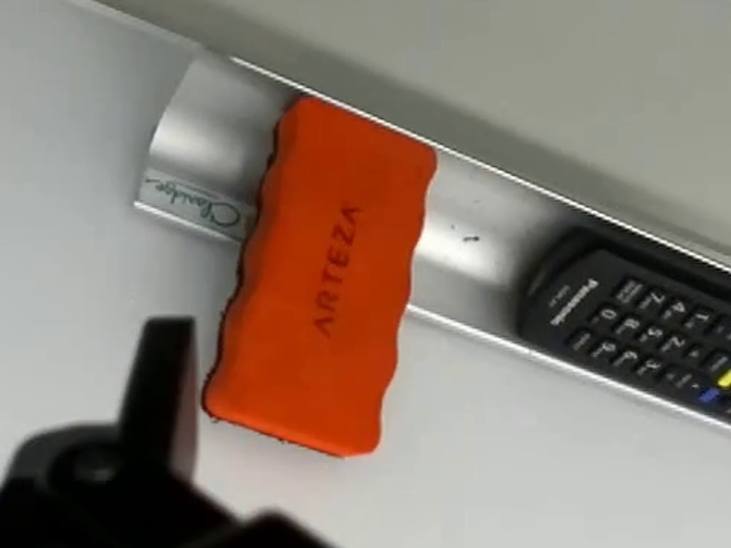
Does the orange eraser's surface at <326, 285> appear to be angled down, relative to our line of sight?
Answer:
No
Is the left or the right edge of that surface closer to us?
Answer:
Left
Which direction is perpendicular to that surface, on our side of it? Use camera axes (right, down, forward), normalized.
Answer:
(0.43, -0.23, -0.87)
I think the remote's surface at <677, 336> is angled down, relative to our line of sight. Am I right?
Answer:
Yes
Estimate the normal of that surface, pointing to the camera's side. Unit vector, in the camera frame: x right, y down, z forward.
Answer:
(0.04, 0.67, -0.74)
